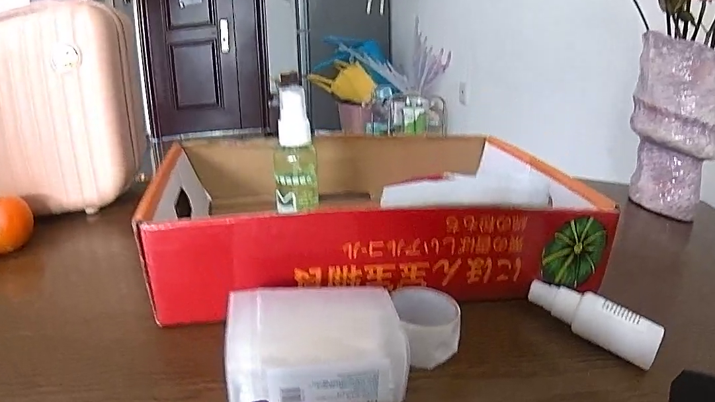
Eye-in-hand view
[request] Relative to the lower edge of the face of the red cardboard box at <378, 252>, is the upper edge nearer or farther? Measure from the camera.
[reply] Nearer.
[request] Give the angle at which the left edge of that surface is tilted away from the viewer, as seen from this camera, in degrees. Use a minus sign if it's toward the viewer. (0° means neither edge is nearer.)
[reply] -17
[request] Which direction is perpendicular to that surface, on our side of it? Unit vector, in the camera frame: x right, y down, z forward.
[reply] x=0.22, y=0.36, z=-0.91
